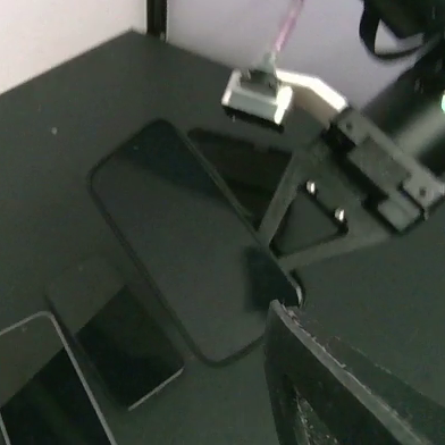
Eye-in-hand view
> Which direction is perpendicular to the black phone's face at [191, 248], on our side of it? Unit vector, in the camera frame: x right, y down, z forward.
x=-0.14, y=-0.04, z=-0.99
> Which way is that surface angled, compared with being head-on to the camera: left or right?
left
